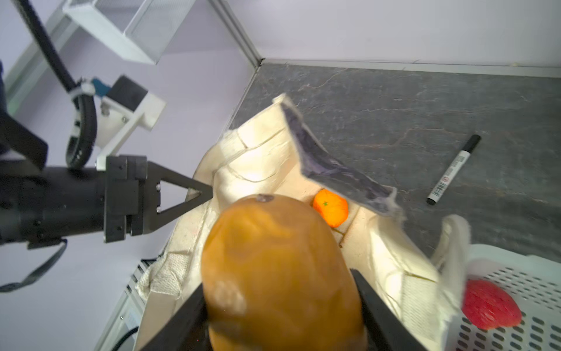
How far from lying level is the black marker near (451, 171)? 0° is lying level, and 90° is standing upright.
1°.
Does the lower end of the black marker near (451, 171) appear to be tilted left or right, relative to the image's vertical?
Left.
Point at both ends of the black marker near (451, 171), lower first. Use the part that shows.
(428, 204) and (477, 135)
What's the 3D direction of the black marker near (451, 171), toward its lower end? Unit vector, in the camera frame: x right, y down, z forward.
x=-0.63, y=0.78, z=-0.01
